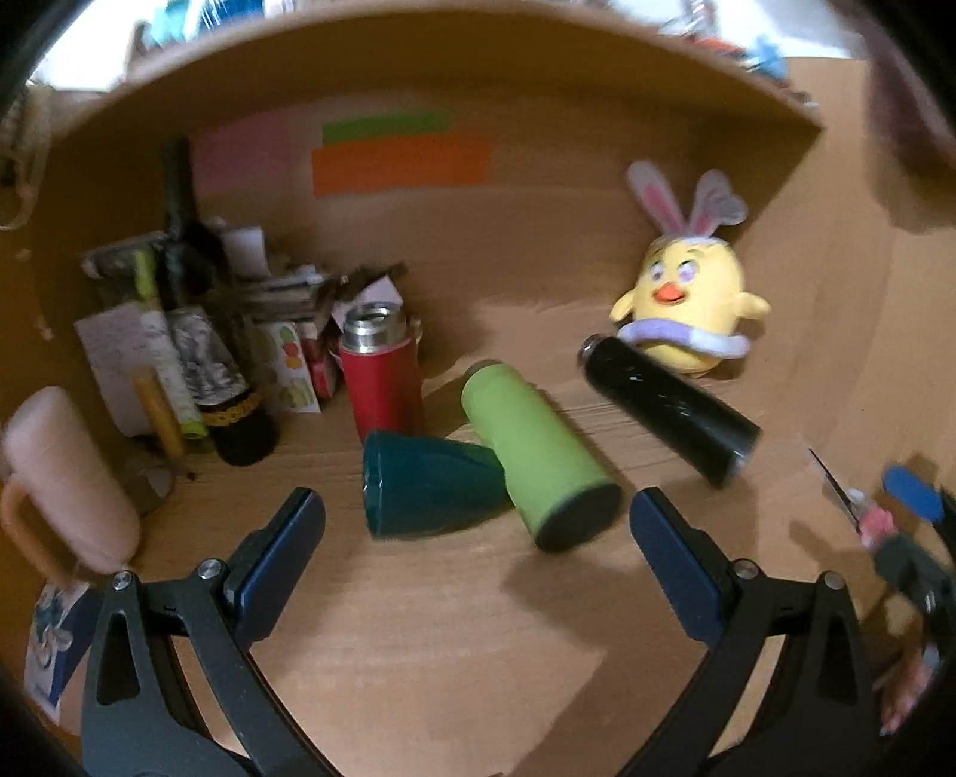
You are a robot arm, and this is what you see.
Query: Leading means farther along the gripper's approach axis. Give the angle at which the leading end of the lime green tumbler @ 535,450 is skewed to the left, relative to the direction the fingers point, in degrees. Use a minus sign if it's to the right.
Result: 19
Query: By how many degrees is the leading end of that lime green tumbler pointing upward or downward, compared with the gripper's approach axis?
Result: Up by 18°.
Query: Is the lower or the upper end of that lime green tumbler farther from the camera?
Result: Upper.
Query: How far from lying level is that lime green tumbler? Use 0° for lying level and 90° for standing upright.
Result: 0°.
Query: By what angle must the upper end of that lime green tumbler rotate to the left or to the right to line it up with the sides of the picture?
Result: Turn it right by 34°.
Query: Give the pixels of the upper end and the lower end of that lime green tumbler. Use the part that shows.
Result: 477,364 and 592,536
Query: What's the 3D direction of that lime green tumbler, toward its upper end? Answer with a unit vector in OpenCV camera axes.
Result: x=-0.32, y=-0.52, z=0.79
